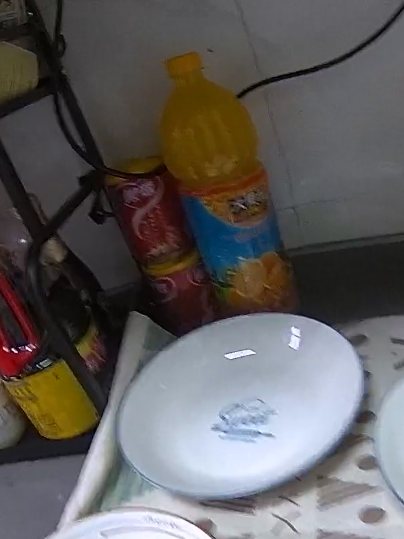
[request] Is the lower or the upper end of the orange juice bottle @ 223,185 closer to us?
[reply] the upper end
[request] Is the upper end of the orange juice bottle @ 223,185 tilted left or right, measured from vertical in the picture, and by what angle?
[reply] left by 18°
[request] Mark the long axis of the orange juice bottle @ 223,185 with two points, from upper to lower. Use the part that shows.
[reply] 180,55 and 263,318
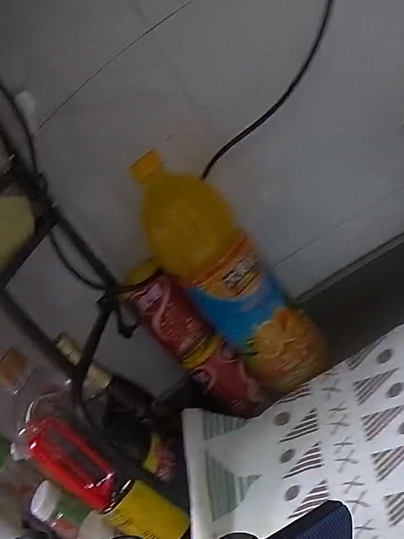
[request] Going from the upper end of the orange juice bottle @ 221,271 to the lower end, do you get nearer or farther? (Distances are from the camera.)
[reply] farther
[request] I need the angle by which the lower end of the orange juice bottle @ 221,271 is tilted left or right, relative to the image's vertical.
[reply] right by 37°
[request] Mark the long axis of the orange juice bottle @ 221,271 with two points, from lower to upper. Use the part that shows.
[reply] 310,381 and 141,157
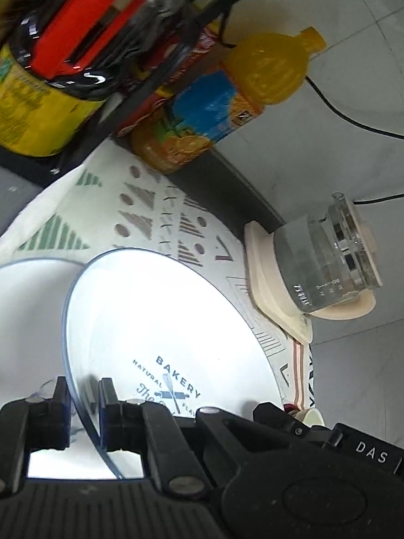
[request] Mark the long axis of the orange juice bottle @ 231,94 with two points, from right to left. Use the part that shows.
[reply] 319,33 and 144,163
